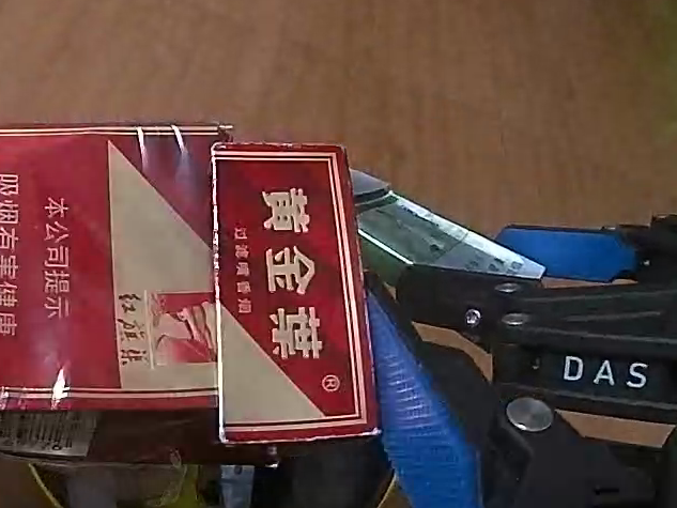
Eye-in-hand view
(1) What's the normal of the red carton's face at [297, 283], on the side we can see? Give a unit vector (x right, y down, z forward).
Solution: x=0.34, y=-0.41, z=-0.85
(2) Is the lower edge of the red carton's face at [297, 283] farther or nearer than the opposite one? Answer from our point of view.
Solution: nearer
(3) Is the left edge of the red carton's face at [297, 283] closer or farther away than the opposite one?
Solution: closer
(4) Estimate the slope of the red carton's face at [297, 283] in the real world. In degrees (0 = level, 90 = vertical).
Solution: 8°
